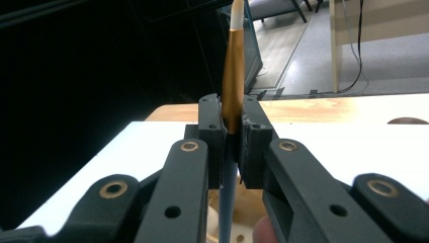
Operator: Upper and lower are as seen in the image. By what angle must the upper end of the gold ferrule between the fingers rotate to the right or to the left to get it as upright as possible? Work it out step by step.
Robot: Ends: upper (237, 28); lower (230, 133)
Axis, lower to upper (right, down, forward): x=0.04, y=-0.96, z=-0.29
Up: x=-0.32, y=-0.79, z=-0.53
Result: Turn it to the left by 22°.
